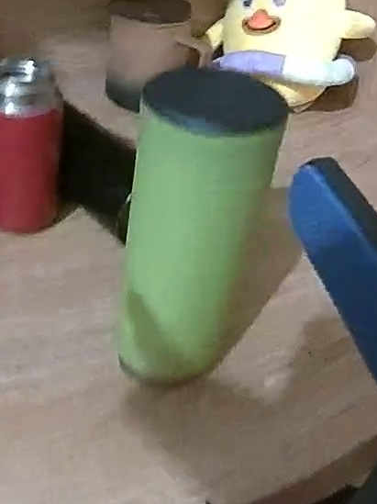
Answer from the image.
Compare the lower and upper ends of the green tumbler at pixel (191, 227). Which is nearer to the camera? the upper end
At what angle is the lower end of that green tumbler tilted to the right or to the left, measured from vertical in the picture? to the left by 9°
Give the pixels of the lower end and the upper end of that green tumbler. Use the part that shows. (160, 384) and (212, 68)
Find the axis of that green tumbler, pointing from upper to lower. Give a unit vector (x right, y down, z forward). (-0.11, 0.76, 0.64)
